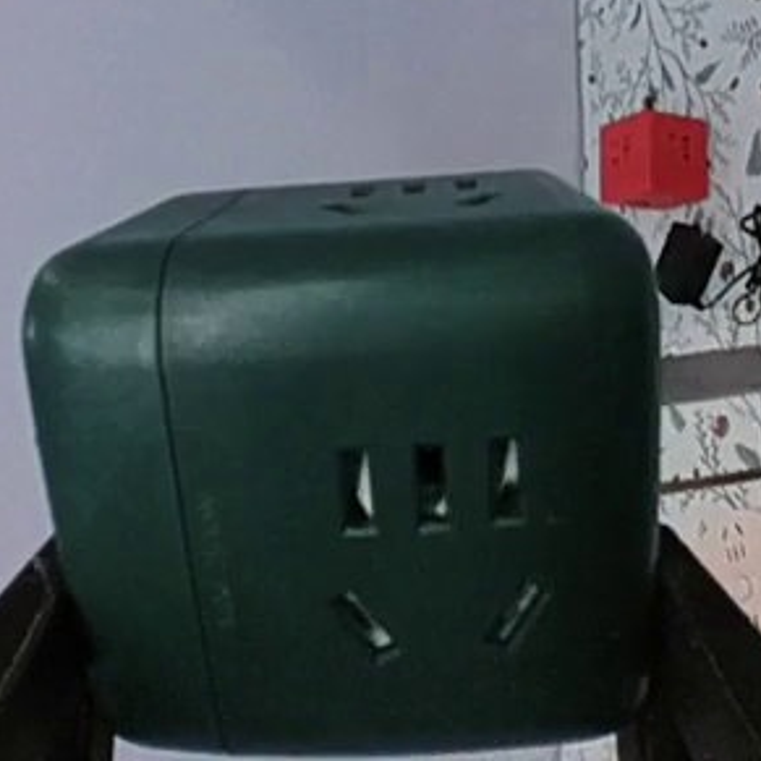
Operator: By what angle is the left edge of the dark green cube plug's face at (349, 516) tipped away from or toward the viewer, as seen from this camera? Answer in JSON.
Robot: {"direction": "away", "degrees": 5}
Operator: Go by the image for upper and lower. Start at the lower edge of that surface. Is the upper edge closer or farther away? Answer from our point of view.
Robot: closer
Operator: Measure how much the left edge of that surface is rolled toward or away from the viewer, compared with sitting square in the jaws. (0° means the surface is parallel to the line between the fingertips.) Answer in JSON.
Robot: {"direction": "away", "degrees": 3}
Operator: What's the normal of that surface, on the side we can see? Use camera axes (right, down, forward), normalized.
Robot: x=-0.04, y=0.31, z=-0.95
